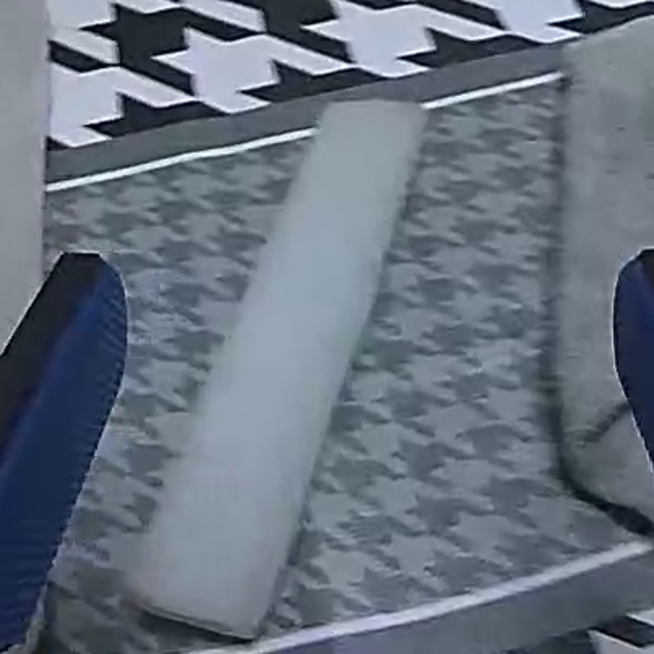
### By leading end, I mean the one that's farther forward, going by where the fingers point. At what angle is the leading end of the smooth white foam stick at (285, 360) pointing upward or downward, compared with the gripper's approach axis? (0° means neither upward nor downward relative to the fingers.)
27 degrees up

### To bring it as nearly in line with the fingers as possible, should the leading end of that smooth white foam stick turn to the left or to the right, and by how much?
Turn it 18 degrees left

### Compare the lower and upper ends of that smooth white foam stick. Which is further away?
Upper

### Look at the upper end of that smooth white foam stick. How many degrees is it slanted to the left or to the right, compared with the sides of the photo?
21 degrees right

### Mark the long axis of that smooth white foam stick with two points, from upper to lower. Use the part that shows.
(384, 93) and (185, 623)

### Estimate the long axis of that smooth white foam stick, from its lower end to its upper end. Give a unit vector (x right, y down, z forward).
x=0.29, y=-0.84, z=0.46

